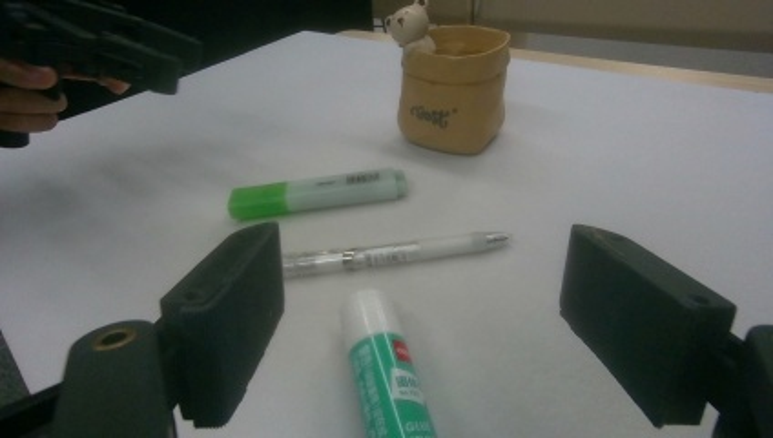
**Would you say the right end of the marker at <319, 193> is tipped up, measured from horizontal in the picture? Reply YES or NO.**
YES

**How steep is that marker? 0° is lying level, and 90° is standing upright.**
1 degree

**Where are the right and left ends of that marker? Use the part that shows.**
<405, 181> and <228, 206>

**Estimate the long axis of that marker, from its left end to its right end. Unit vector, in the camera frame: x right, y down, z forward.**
[0.99, -0.15, 0.05]

